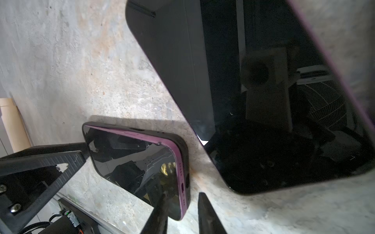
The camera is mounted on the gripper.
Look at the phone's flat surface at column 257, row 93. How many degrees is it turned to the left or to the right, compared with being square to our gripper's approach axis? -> 30 deg to the left.
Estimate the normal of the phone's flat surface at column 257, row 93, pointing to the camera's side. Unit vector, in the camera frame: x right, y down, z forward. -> x=-0.45, y=0.25, z=-0.86
